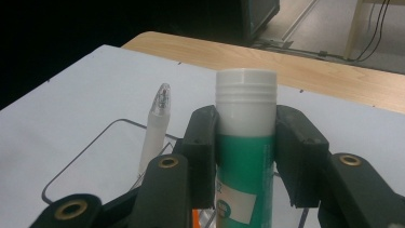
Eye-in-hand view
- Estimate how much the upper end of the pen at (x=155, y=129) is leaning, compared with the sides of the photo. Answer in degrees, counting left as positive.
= -15
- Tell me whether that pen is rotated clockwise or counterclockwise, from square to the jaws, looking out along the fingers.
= clockwise
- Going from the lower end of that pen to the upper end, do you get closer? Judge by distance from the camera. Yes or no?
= yes
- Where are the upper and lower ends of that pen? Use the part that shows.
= (x=168, y=84) and (x=143, y=177)
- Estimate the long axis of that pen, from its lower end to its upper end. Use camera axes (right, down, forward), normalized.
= x=0.31, y=-0.84, z=-0.44
